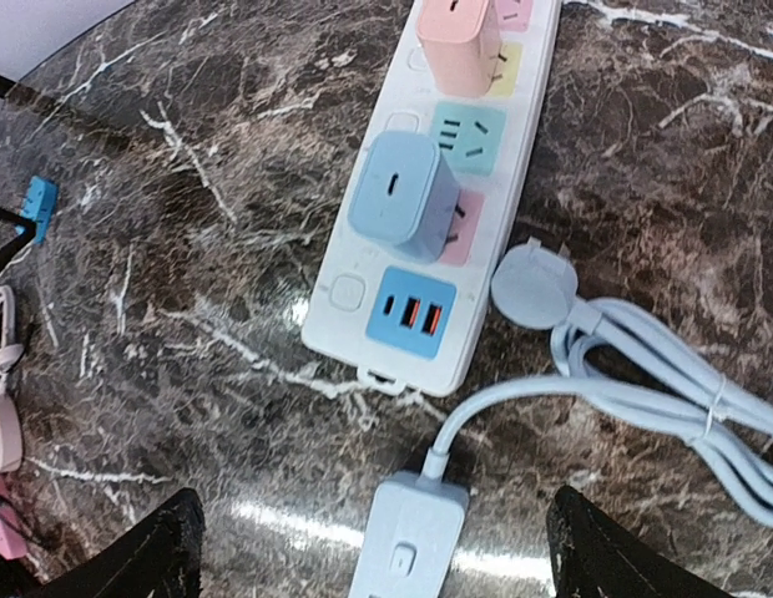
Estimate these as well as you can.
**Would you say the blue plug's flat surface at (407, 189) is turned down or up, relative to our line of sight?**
up

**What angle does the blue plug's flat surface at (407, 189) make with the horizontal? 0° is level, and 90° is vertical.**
0°

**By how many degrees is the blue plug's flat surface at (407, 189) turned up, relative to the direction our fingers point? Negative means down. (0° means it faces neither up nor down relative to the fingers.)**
31

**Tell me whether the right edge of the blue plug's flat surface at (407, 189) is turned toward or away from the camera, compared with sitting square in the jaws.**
toward

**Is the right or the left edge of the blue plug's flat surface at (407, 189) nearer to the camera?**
right

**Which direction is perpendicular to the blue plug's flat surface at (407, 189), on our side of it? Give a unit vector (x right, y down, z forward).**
[-0.31, -0.09, -0.95]

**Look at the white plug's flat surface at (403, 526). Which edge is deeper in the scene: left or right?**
left

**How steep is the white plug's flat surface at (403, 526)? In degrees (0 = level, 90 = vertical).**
1°

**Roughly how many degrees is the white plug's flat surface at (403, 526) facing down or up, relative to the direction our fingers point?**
up by 32°

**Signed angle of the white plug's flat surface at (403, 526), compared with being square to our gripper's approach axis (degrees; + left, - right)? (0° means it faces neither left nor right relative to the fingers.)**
23

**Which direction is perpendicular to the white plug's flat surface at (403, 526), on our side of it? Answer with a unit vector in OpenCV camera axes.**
[-0.32, -0.10, -0.94]

